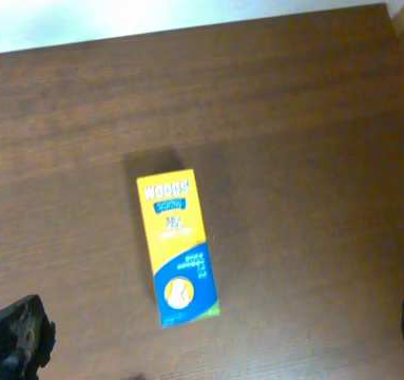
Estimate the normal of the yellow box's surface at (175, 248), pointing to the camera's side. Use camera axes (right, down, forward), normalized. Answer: x=0.10, y=-0.15, z=-0.98
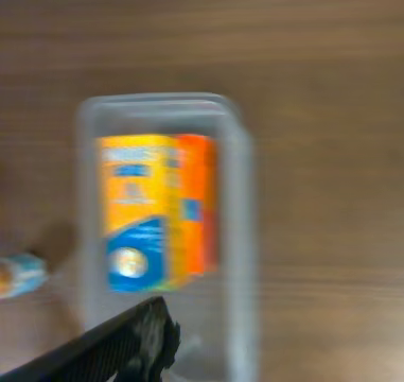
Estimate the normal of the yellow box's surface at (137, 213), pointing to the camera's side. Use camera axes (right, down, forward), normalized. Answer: x=-0.36, y=0.00, z=-0.93
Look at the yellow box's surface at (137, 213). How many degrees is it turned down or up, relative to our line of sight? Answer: down by 4 deg
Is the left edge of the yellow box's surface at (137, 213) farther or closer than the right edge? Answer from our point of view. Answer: farther
